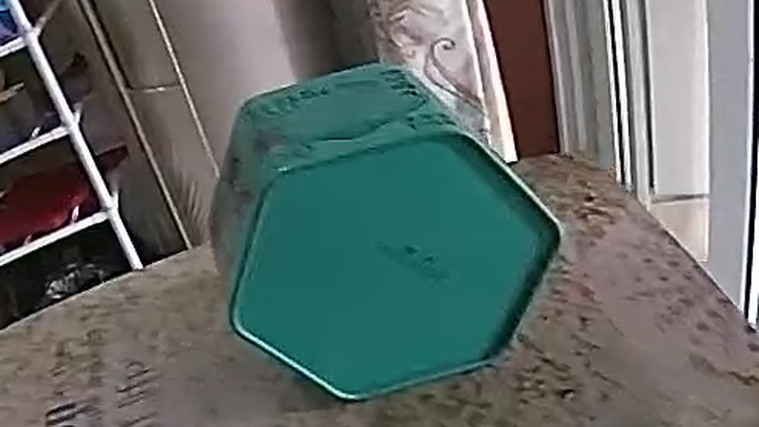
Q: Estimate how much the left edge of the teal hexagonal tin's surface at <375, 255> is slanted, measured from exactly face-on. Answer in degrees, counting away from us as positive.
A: -14
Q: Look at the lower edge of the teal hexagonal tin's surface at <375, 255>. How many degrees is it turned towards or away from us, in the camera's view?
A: 26 degrees away.
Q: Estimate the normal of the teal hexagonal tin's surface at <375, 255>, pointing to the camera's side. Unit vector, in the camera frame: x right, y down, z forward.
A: [0.22, 0.39, -0.89]
